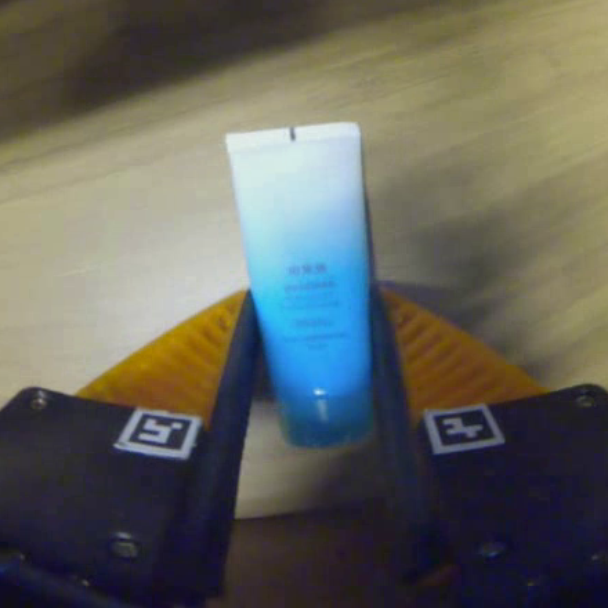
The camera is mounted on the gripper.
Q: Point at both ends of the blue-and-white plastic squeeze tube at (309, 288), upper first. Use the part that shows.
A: (292, 126) and (328, 446)
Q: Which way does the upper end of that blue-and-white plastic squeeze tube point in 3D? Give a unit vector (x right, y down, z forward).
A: (-0.09, -0.91, -0.41)
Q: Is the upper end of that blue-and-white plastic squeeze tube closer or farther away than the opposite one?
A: Closer.
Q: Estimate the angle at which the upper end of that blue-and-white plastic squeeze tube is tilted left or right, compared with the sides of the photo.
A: Left by 6 deg.
